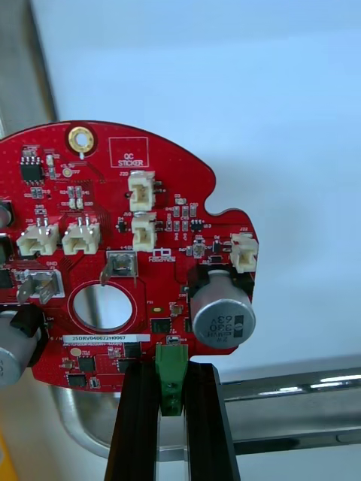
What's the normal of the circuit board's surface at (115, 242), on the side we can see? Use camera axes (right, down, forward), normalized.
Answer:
x=0.05, y=0.38, z=-0.93
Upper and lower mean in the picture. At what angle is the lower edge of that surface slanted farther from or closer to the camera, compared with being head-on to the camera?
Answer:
farther from the camera by 23 deg
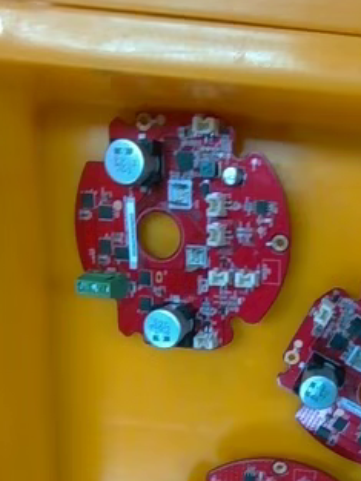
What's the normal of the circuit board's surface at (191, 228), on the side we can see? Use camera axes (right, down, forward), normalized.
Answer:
x=-0.36, y=0.08, z=-0.93
